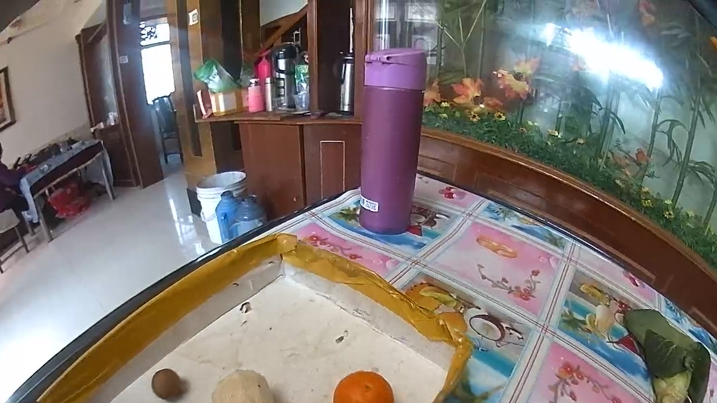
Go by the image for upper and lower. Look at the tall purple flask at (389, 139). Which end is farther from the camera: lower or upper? Lower
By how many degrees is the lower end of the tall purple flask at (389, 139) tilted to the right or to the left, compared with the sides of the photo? Left by 2 degrees
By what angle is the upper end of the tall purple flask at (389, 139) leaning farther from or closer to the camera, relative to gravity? Farther by 2 degrees
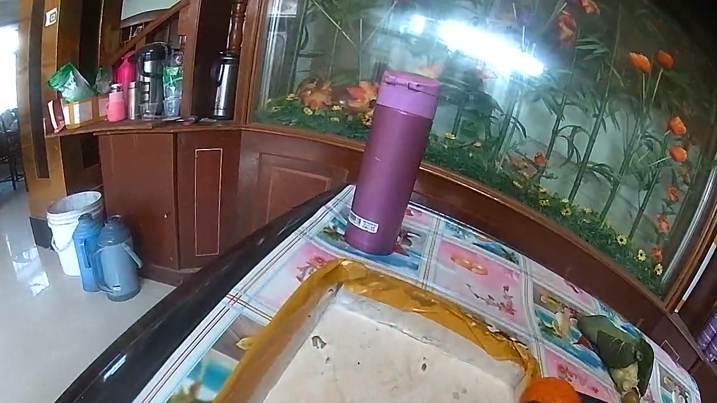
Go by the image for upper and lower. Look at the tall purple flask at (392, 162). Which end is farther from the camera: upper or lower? Lower
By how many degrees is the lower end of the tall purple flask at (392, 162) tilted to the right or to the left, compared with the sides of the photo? Left by 18 degrees
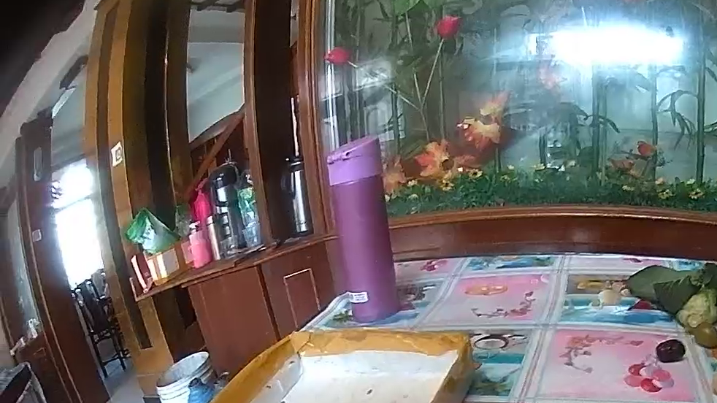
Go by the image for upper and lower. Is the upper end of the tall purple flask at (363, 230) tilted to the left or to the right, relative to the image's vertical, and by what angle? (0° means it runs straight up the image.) Left by 8 degrees
